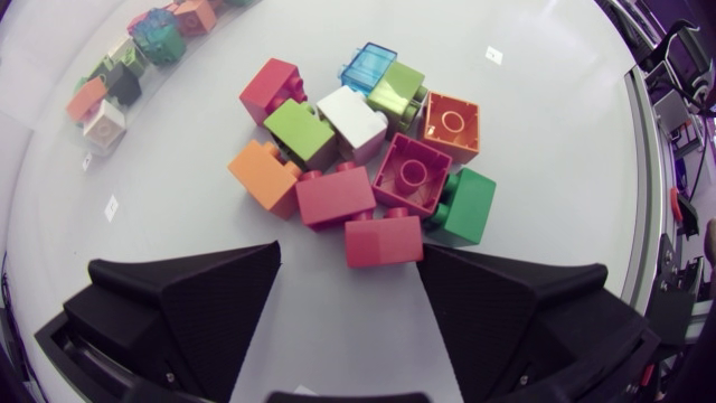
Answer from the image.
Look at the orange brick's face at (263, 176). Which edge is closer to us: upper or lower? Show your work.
Normal (right, down, forward): (0.03, -0.20, -0.98)
Result: Lower
